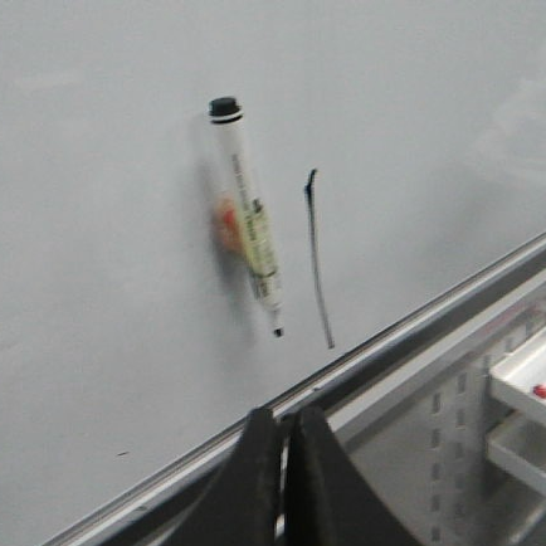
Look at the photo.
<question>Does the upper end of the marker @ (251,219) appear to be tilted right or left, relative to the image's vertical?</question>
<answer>Left</answer>
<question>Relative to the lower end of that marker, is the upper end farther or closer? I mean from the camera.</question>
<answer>Closer</answer>
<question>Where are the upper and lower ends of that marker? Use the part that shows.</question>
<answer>(223,97) and (278,336)</answer>
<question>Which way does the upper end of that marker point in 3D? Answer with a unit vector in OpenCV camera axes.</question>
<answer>[-0.19, -0.85, -0.49]</answer>
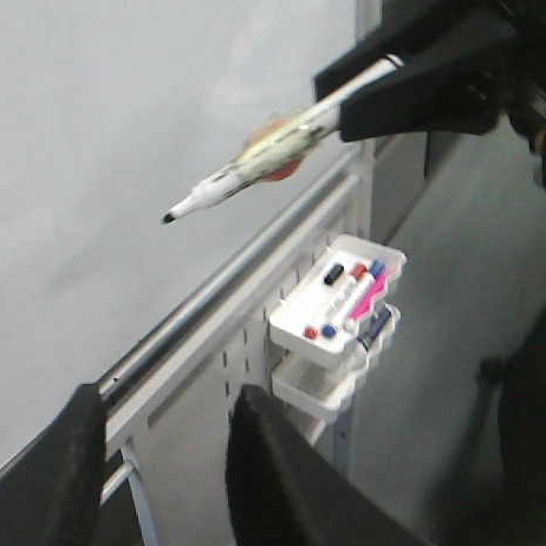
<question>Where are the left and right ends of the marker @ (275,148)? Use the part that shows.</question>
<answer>(165,225) and (400,59)</answer>
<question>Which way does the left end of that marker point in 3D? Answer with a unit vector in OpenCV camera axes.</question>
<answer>[-0.83, 0.56, 0.06]</answer>
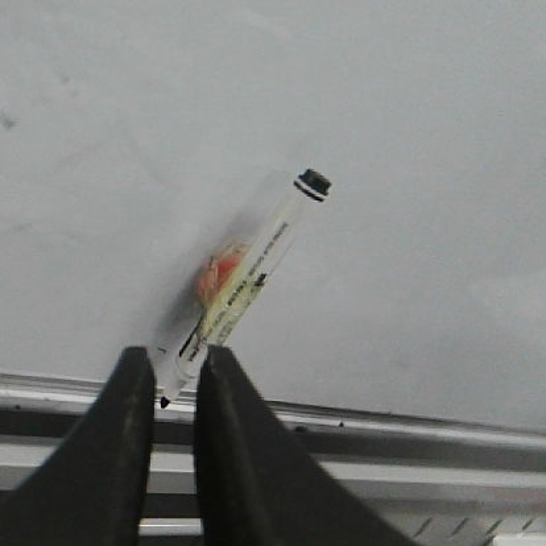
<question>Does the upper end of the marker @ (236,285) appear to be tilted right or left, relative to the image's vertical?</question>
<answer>Right</answer>
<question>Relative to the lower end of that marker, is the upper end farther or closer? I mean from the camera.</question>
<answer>Closer</answer>
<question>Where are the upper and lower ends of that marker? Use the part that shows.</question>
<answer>(315,170) and (156,403)</answer>
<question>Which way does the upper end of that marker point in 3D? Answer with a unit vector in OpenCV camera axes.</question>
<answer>[0.55, -0.79, -0.27]</answer>
